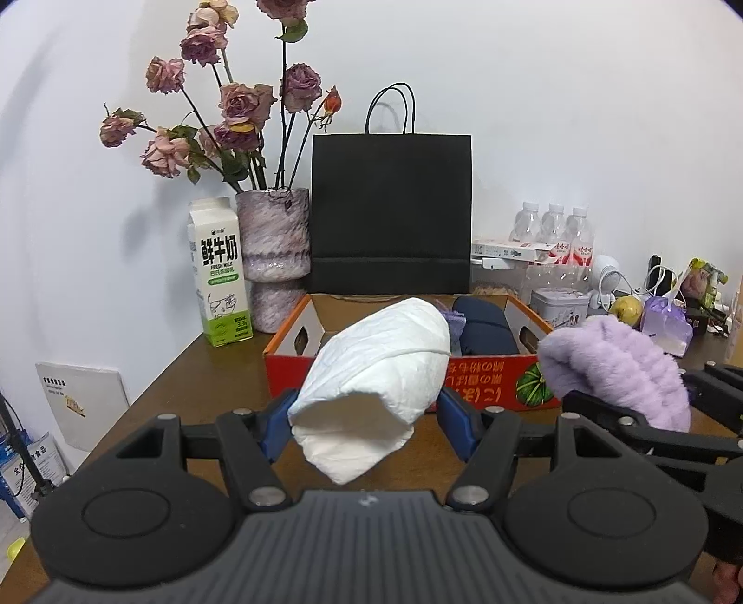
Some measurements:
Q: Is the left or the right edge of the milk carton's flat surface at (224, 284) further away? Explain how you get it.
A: Normal (right, down, forward): (0.61, 0.20, -0.76)
Result: Right.
